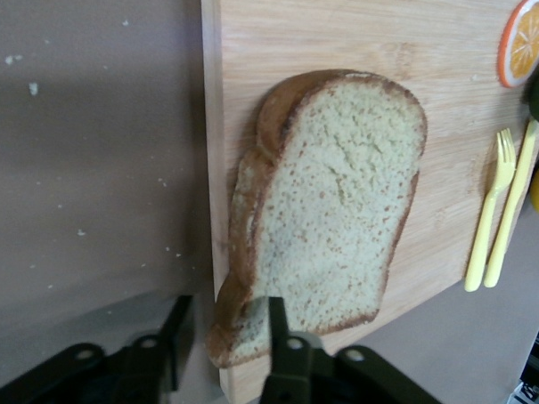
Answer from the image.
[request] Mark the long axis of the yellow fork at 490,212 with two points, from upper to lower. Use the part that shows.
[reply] 513,129 and 467,291
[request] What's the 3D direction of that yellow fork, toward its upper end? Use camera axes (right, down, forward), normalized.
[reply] [-0.06, -0.86, -0.50]
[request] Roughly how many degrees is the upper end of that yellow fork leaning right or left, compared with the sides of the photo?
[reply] right by 16 degrees
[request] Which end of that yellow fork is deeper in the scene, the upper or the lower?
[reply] the lower end
